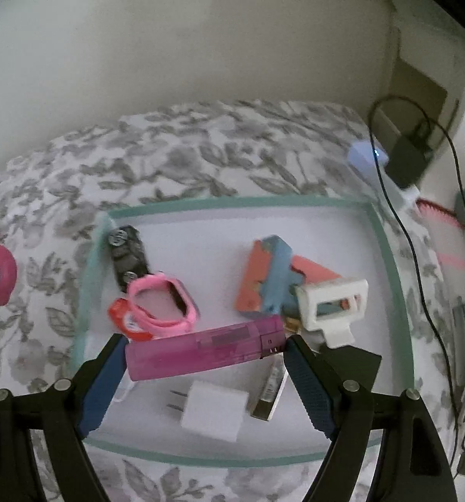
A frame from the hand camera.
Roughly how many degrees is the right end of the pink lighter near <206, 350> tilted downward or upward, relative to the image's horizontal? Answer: Up by 12°.
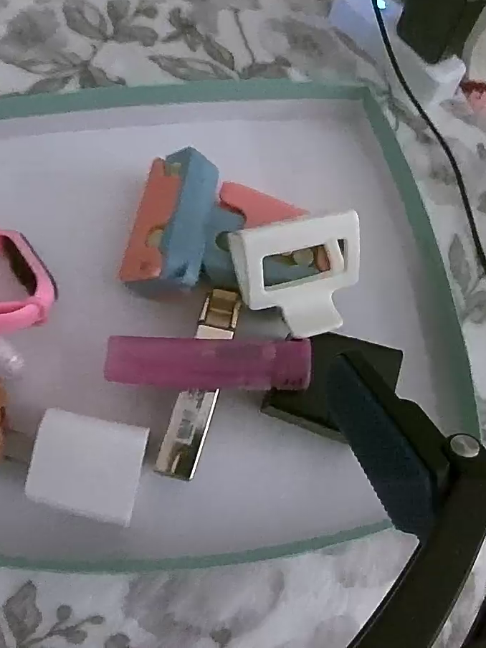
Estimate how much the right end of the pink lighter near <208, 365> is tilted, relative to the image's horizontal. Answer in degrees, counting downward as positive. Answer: 2
